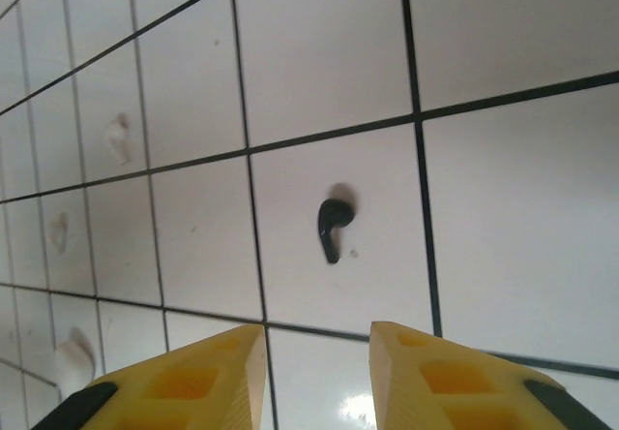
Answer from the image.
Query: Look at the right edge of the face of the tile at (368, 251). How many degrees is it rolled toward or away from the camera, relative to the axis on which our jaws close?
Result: toward by 34 deg
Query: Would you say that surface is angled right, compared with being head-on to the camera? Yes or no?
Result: no
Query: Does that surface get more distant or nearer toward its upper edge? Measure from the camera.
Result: nearer
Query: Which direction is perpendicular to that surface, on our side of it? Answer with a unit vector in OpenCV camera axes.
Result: (-0.57, 0.09, -0.82)
